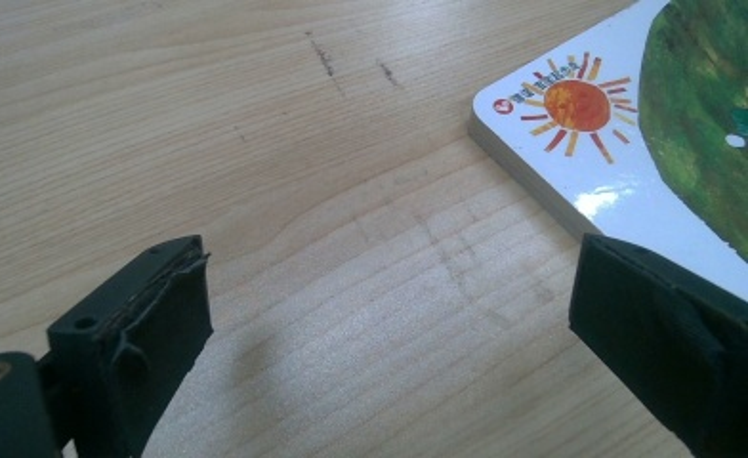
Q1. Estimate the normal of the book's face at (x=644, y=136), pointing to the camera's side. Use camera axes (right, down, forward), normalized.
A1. [0.02, -0.44, -0.90]

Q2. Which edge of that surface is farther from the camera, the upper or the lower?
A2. upper

